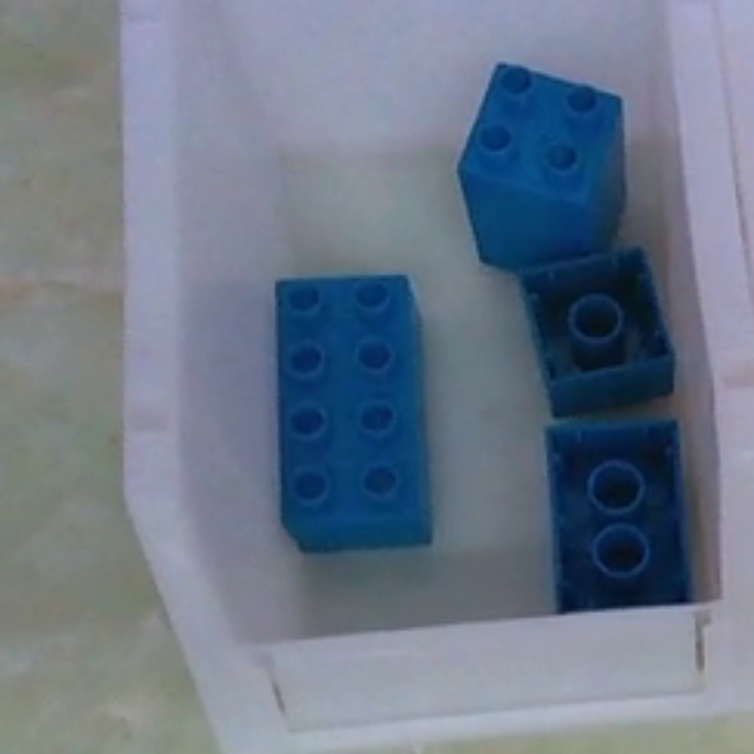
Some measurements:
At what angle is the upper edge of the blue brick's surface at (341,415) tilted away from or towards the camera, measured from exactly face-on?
Away by 26°.
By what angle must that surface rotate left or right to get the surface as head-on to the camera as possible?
Turn it right by 13°.
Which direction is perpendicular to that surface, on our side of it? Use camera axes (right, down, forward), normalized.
(-0.17, -0.46, -0.87)
